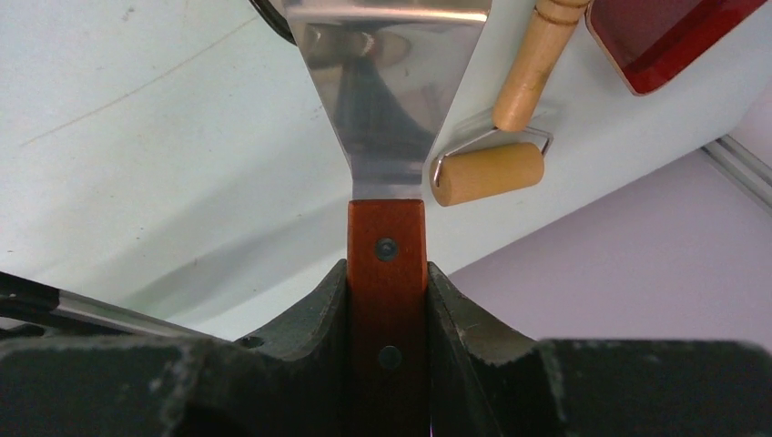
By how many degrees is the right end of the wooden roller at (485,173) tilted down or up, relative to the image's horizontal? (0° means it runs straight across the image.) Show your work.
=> Ends: right (544,161); left (431,185)
Result: Up by 12 degrees
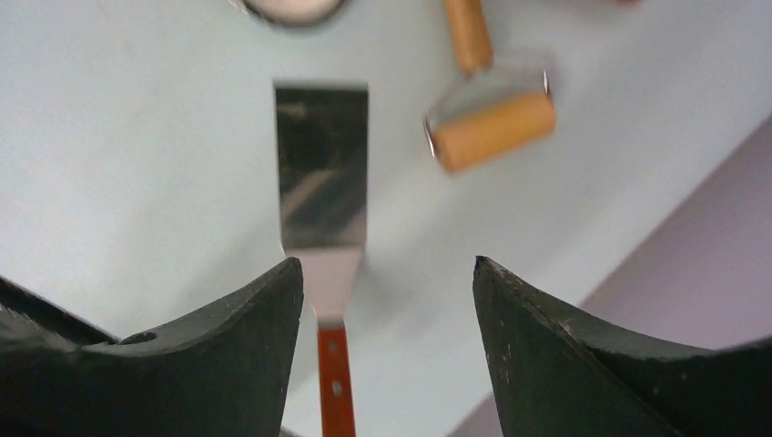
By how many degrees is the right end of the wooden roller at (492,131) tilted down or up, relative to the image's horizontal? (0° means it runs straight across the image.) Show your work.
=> Ends: right (553,105); left (436,155)
Result: Up by 23 degrees
